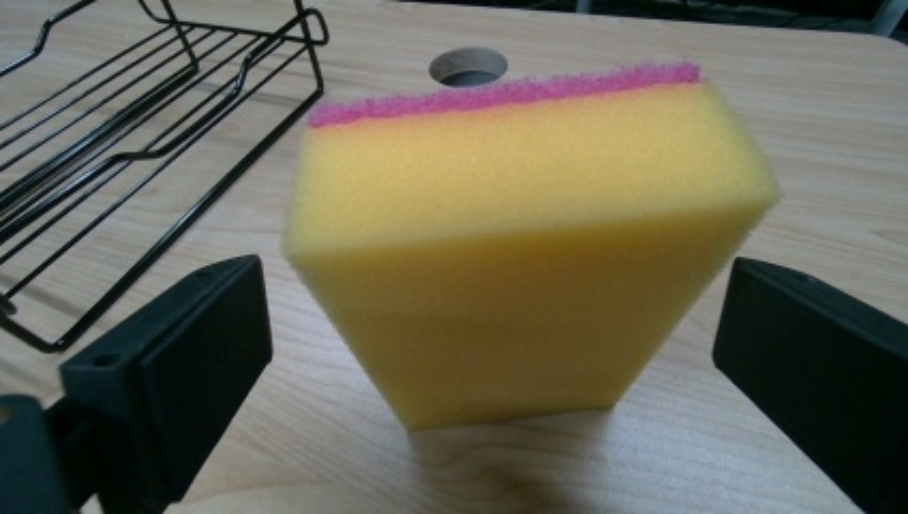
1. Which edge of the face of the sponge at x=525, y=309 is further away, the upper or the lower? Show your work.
Normal (right, down, forward): (0.08, 0.83, -0.55)
Result: the lower edge
